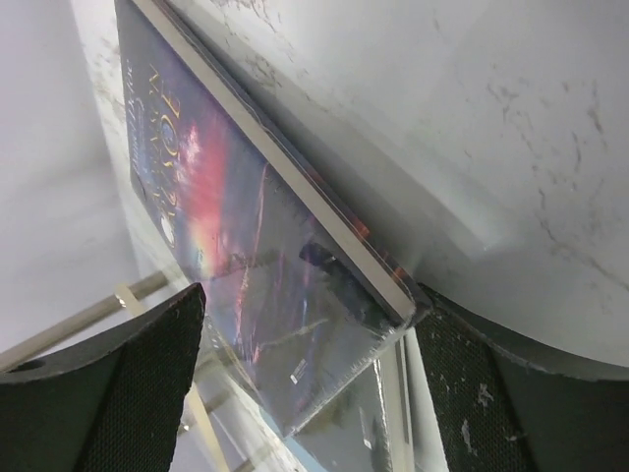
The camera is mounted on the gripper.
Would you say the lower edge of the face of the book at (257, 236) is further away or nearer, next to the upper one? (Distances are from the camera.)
Further away
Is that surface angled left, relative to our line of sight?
Yes
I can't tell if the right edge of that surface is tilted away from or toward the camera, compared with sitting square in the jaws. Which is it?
Toward
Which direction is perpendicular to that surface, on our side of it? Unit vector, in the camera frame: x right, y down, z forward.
[-0.74, 0.32, -0.59]
